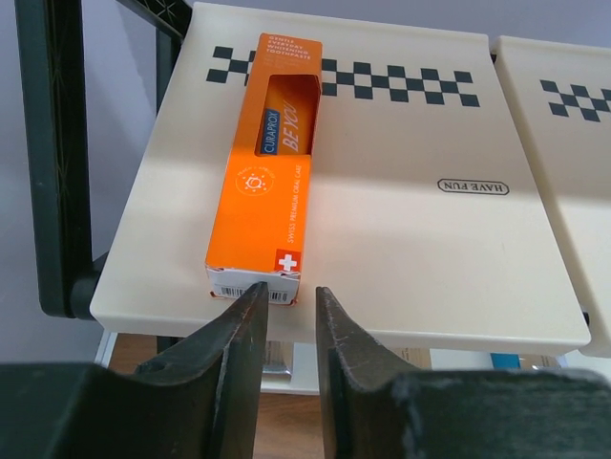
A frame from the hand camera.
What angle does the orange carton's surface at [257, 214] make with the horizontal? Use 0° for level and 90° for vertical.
1 degree.

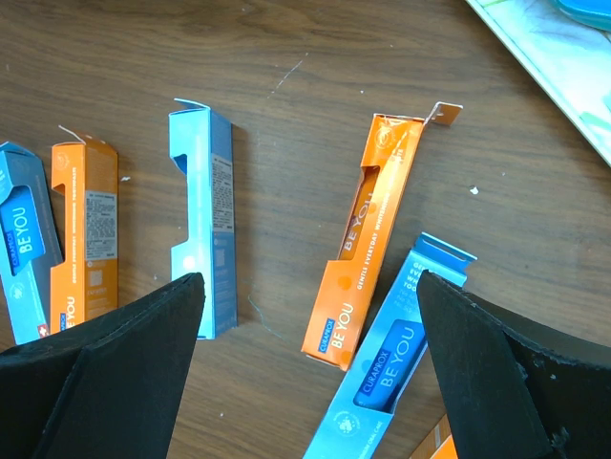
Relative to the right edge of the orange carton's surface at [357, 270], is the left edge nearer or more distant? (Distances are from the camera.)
More distant.

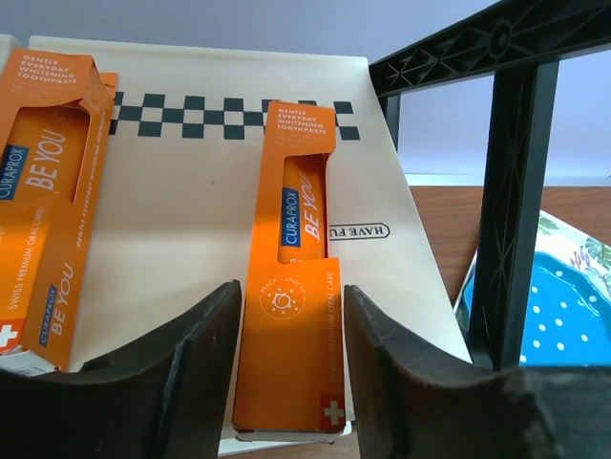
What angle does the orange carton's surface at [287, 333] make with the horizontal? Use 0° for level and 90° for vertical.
6 degrees.

